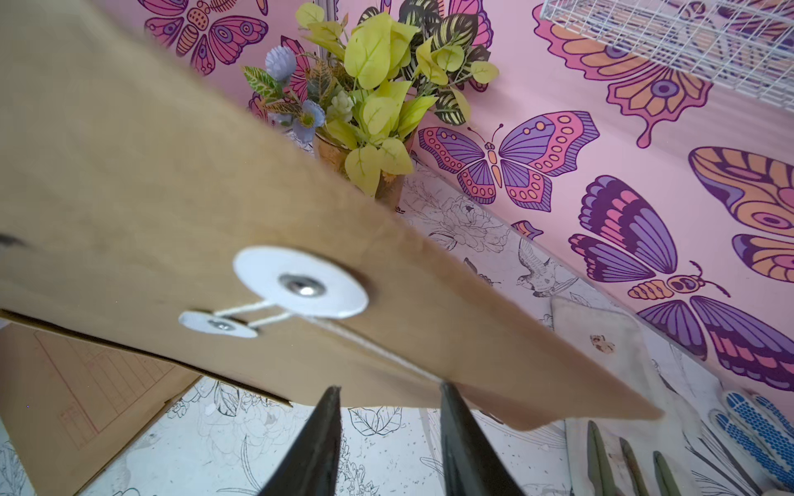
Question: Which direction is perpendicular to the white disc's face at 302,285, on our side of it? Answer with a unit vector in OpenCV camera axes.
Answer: [-0.12, 0.75, -0.66]

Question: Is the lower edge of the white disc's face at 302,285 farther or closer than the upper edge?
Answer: Farther.

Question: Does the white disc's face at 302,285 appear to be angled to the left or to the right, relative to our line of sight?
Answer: Left.

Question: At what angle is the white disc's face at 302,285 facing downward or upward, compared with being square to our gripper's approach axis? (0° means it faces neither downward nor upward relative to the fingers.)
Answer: 21° down.

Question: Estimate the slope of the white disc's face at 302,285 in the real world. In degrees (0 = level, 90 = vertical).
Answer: 86°.

